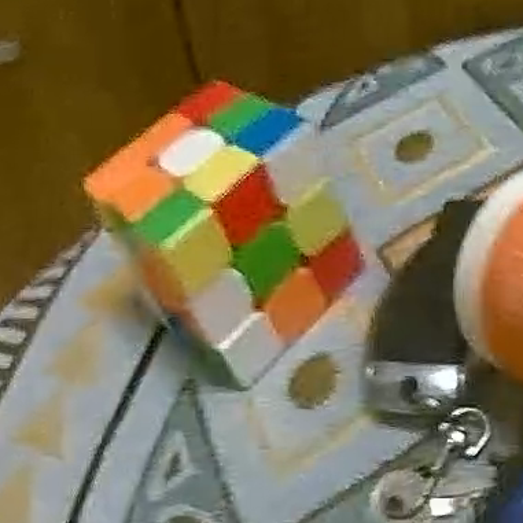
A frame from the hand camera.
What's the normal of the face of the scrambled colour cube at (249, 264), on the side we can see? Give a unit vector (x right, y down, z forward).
(0.55, 0.34, -0.76)

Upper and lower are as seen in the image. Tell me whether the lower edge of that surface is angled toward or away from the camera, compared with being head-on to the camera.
Away from the camera.

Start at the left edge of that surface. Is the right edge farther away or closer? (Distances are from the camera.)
Farther away.

